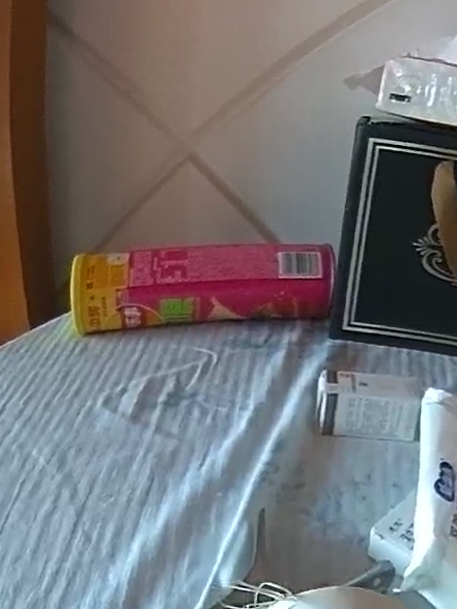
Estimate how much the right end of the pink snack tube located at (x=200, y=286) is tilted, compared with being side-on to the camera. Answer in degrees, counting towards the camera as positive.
-2
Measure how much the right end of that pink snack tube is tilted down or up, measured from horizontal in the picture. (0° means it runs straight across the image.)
2° up
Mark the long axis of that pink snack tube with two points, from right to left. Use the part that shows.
(x=333, y=286) and (x=68, y=296)
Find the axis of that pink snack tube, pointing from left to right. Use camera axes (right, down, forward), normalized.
(1.00, 0.00, 0.08)
